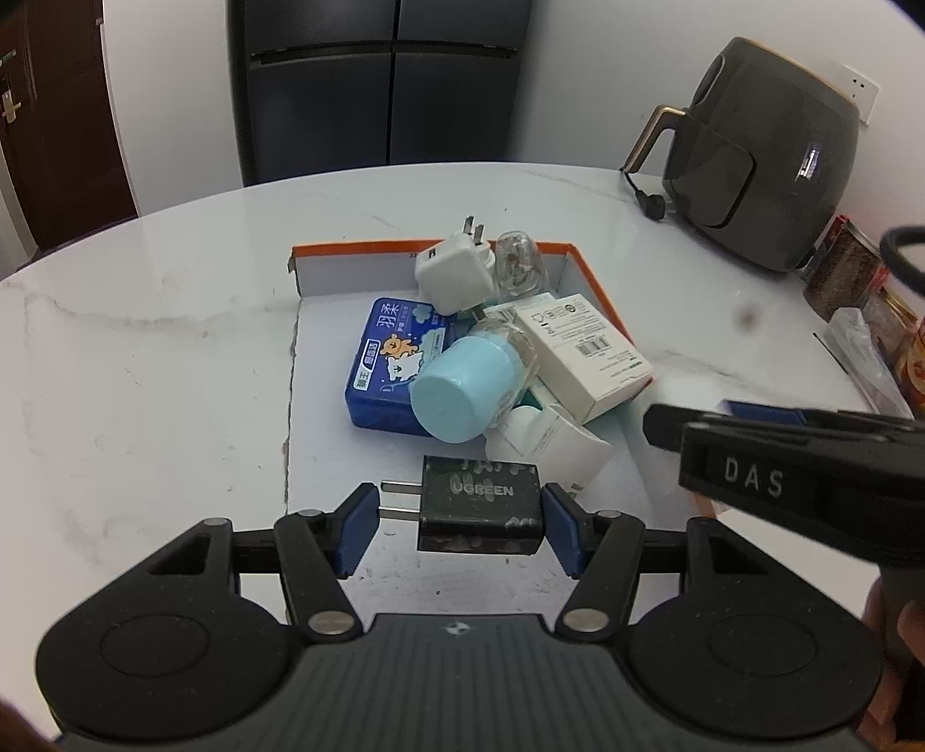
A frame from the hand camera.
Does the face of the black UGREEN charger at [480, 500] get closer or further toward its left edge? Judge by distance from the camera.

closer

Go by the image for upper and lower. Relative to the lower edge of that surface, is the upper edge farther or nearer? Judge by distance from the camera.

farther

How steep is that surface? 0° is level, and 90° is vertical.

16°

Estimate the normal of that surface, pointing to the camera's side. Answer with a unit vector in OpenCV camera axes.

x=0.08, y=-0.83, z=-0.56

